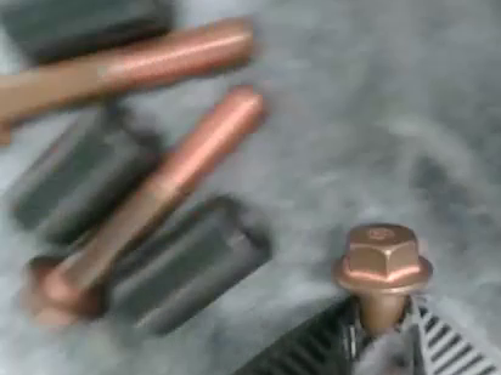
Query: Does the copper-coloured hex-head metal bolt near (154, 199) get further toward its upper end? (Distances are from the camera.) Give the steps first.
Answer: Ends: upper (258, 94); lower (36, 318)
Axis, lower to upper (right, down, forward): (0.68, -0.68, -0.29)
Result: No.
